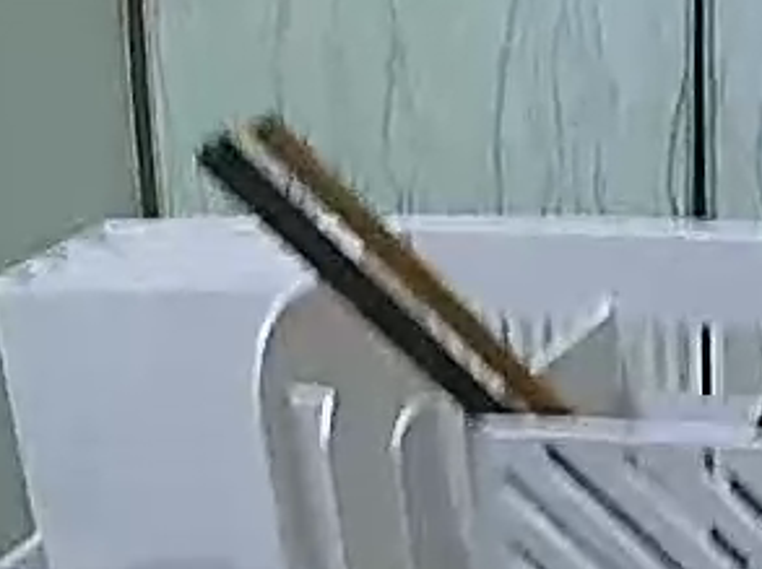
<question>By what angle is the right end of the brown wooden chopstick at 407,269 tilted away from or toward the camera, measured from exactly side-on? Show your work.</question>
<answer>Ends: right 562,423; left 255,116
Axis, left to right (right, down, forward): [0.68, 0.66, 0.32]
Result: 19° away from the camera</answer>
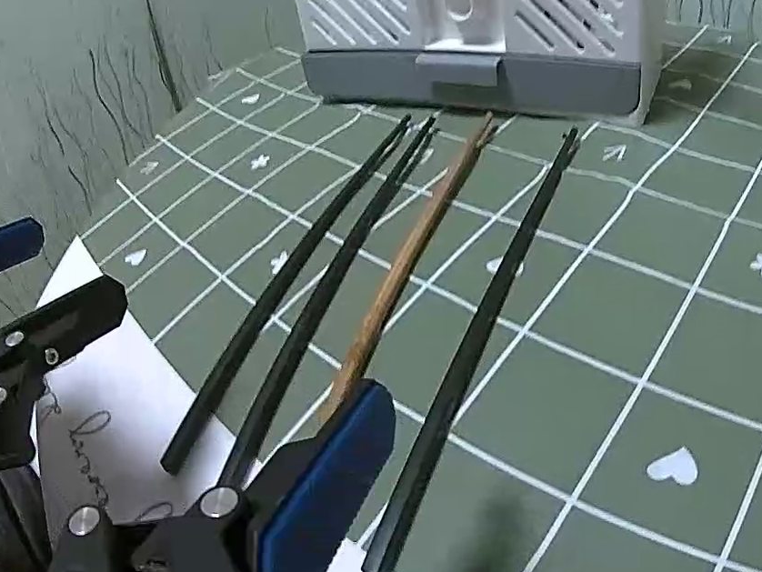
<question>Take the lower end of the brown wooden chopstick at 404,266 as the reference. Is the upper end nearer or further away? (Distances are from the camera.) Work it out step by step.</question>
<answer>Ends: upper 491,115; lower 327,420
Axis, lower to upper (right, down, forward): [0.41, -0.72, 0.56]
Result: further away</answer>
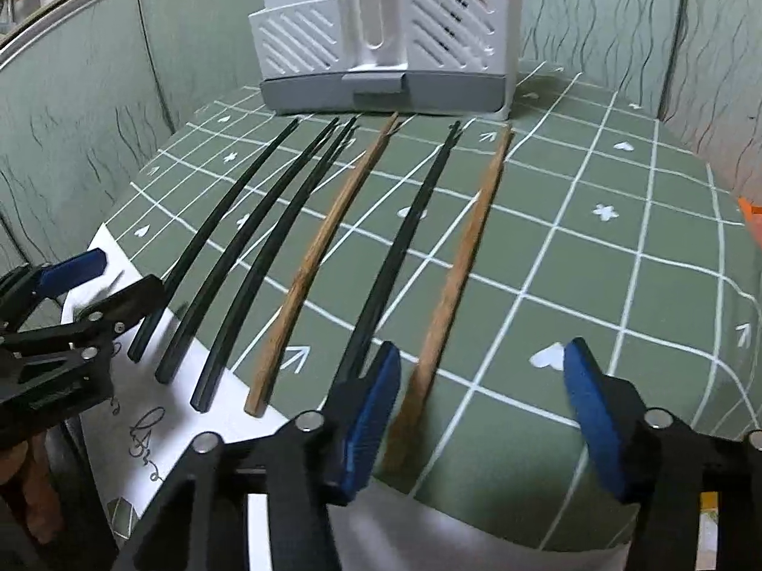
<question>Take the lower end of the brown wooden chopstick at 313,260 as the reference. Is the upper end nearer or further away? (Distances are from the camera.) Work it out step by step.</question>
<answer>Ends: upper 396,114; lower 249,414
Axis, lower to upper (right, down, forward): [0.27, -0.79, 0.56]
Result: further away</answer>
